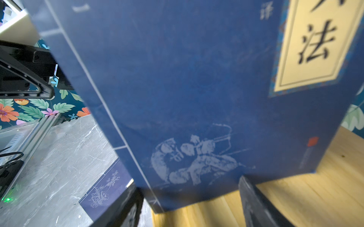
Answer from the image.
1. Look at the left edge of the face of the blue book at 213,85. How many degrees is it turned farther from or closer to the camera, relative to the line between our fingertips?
Closer to the camera by 6°
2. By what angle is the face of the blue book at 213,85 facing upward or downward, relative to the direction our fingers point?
Downward by 1°
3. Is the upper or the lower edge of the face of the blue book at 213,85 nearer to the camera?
The upper edge
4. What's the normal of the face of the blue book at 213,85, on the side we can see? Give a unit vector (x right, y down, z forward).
x=0.06, y=0.49, z=-0.87
